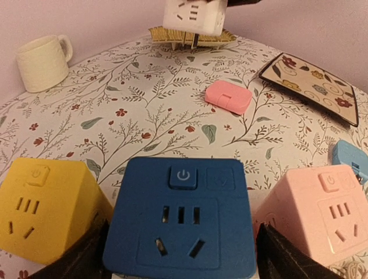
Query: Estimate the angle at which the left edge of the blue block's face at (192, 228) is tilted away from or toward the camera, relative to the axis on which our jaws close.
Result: 1 degree away from the camera
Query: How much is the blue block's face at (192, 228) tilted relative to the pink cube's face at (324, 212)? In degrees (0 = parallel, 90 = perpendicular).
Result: 3 degrees
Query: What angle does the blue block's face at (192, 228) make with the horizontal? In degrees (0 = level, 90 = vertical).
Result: 5 degrees
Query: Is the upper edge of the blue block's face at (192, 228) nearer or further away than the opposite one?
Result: further away
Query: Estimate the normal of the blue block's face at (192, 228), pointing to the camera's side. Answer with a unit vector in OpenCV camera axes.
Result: x=-0.02, y=-0.72, z=-0.70
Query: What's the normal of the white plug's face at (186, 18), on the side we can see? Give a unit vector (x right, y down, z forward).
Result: x=-0.39, y=0.48, z=-0.78
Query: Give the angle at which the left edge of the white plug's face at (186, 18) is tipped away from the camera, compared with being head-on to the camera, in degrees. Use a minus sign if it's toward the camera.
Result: 23
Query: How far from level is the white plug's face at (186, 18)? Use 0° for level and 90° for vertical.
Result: 77 degrees
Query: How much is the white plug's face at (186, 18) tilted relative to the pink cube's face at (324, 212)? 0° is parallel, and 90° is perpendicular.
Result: 77 degrees
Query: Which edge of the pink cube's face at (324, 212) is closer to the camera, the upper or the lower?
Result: the lower edge
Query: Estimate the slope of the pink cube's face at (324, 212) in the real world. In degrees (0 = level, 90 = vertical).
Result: 1 degree
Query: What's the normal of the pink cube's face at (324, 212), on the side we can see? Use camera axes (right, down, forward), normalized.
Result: x=0.03, y=-0.69, z=-0.72
